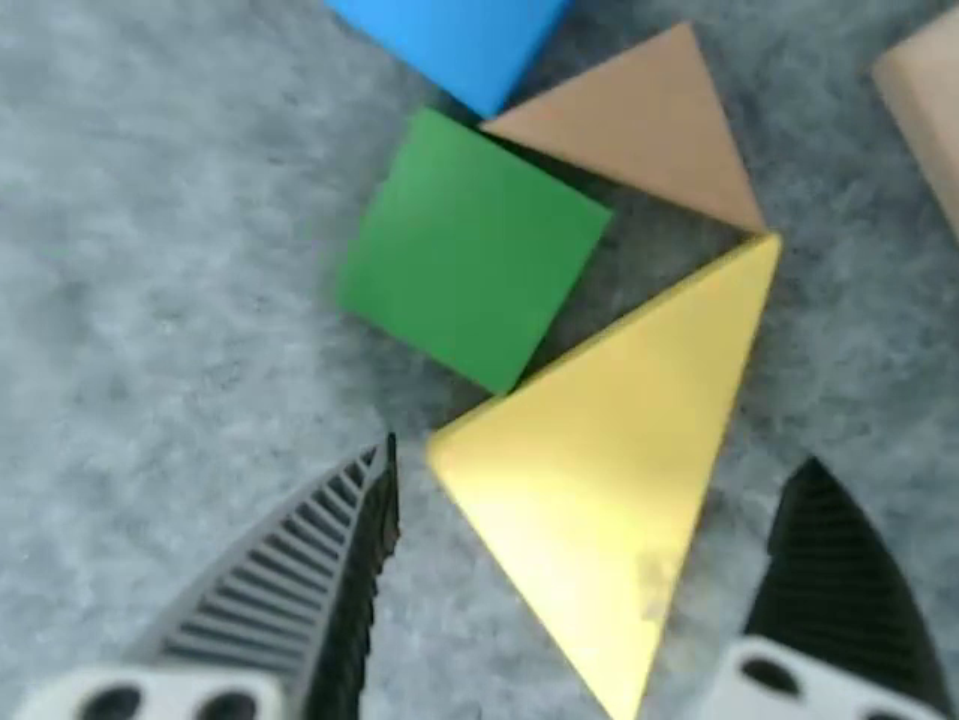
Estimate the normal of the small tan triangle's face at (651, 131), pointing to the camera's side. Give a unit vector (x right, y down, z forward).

[-0.13, 0.26, -0.96]

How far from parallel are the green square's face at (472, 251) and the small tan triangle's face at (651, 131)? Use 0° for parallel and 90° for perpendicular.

2°

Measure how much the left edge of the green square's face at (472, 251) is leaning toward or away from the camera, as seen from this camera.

7° away

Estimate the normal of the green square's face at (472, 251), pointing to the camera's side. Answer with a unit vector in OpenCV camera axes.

[-0.11, 0.23, -0.97]

